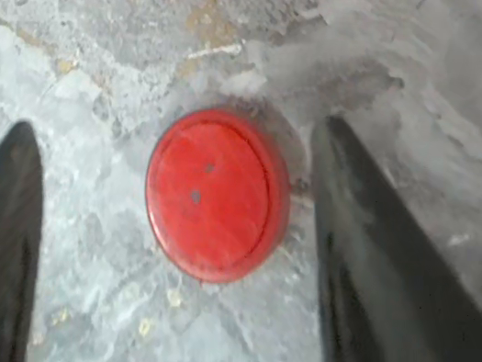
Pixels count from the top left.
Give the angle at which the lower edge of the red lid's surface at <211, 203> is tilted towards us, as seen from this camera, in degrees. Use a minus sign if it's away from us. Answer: -3
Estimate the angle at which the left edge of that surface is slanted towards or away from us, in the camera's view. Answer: away from us by 14°
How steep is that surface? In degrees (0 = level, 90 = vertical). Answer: 5°
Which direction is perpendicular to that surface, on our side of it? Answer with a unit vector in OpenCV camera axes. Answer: (-0.20, 0.04, -0.98)
